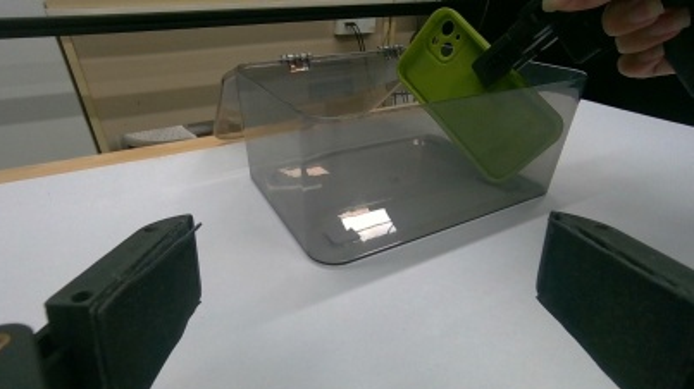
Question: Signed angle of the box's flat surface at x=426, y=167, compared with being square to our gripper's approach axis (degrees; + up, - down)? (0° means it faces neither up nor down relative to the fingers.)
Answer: -13

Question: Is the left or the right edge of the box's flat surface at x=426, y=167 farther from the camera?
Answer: Right

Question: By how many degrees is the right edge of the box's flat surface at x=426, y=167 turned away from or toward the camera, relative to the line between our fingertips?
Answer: Away by 26°

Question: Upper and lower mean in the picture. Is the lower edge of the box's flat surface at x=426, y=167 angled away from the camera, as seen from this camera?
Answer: Yes

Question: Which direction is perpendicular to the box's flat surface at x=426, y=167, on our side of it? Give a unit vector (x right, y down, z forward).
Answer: x=0.48, y=0.44, z=-0.76

